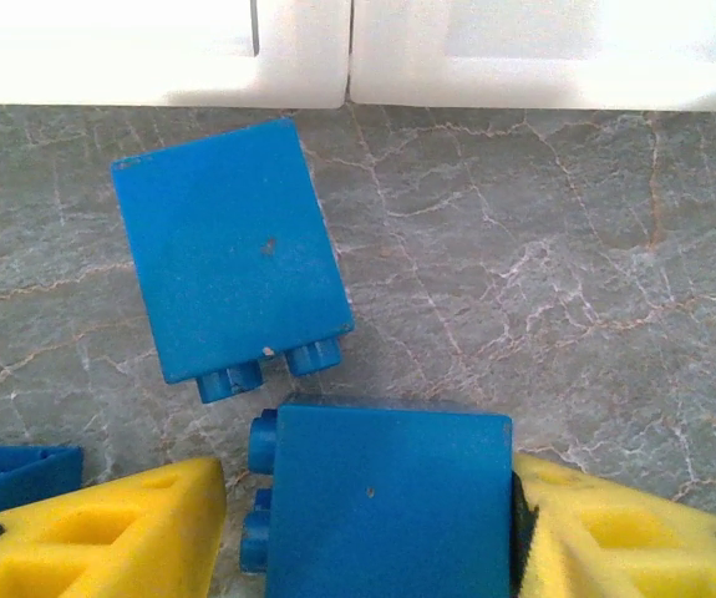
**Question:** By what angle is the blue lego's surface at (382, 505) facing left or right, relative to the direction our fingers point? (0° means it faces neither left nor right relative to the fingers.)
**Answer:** Right by 4°.

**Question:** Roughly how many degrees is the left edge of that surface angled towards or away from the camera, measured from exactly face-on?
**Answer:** Towards the camera by 6°.

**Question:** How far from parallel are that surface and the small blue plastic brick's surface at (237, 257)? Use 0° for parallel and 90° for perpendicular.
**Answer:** 1°.

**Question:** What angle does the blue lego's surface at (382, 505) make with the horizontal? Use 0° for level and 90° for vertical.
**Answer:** 2°.

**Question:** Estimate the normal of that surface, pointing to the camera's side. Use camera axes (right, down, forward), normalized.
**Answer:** [0.06, -0.13, -0.99]

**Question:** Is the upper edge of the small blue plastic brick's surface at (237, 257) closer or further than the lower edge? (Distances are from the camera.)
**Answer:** Further.

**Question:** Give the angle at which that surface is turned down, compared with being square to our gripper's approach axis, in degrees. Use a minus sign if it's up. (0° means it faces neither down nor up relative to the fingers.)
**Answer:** -34

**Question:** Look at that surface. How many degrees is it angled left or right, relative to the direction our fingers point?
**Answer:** Right by 5°.

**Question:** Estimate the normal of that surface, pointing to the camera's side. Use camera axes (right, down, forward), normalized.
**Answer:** [0.07, -0.14, -0.99]

